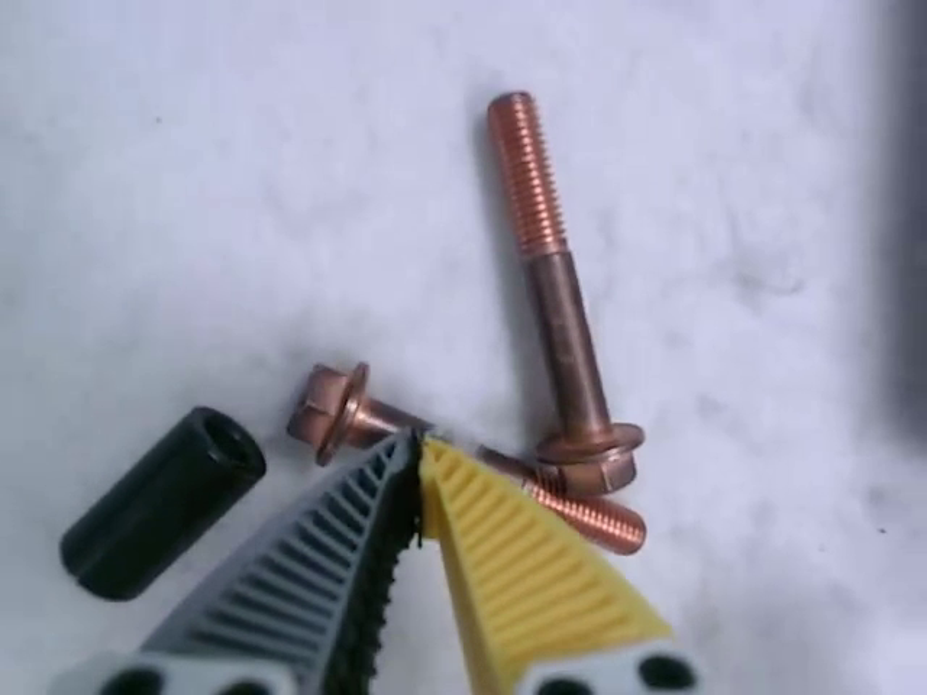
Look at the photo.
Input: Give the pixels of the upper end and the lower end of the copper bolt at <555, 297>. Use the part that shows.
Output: <506, 94> and <602, 493>
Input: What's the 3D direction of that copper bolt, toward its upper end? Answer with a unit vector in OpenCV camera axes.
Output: x=-0.25, y=-0.96, z=-0.09
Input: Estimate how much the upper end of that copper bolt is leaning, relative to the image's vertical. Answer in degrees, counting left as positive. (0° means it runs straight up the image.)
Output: 14
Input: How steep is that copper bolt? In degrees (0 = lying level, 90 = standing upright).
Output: 5°
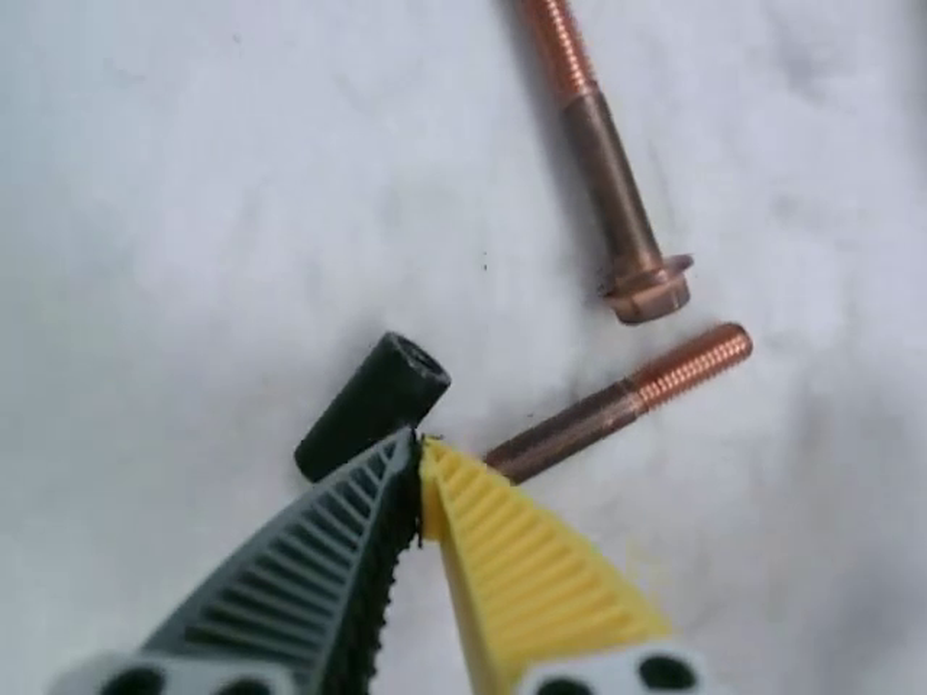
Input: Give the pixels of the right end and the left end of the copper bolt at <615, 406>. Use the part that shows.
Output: <748, 334> and <491, 474>
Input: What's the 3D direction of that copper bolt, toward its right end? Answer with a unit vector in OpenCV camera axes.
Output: x=0.87, y=-0.49, z=-0.03
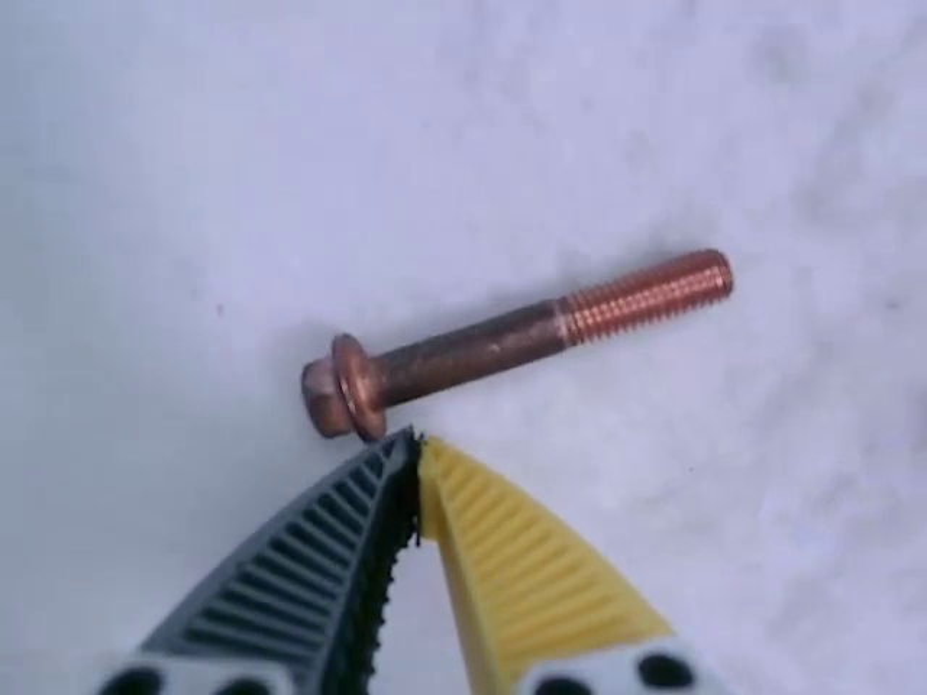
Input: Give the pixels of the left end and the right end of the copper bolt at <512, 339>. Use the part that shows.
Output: <305, 407> and <730, 267>
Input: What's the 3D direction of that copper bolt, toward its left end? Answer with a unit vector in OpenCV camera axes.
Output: x=-0.94, y=0.31, z=0.12
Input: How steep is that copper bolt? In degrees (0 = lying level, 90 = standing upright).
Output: 3°
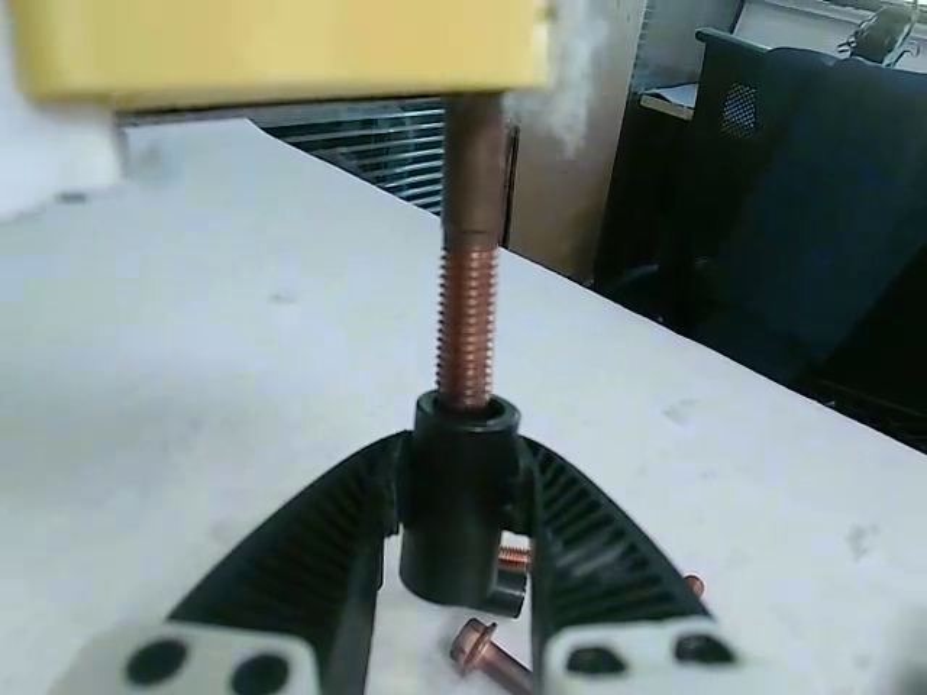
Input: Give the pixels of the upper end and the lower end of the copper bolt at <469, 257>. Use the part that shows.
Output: <477, 93> and <462, 410>
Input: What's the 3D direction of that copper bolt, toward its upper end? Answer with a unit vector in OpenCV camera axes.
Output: x=0.05, y=-0.96, z=-0.29
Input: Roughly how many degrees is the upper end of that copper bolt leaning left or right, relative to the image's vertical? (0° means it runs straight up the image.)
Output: 3° right
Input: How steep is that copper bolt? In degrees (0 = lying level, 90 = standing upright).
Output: 74°
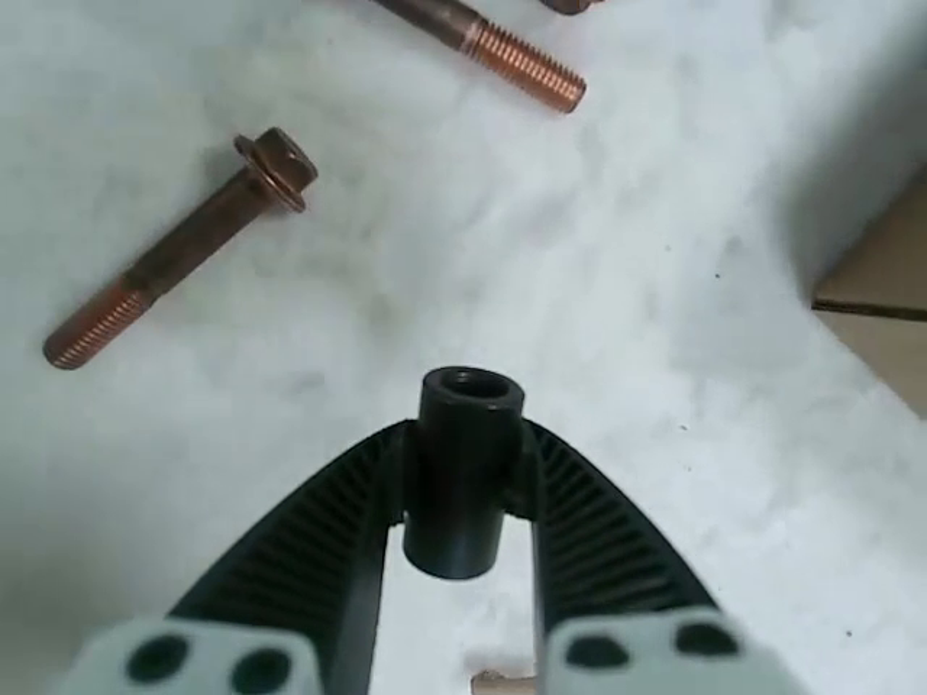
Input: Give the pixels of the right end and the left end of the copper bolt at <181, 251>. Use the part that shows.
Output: <299, 148> and <52, 364>
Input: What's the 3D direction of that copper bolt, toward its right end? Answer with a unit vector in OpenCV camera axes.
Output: x=0.78, y=-0.62, z=-0.13
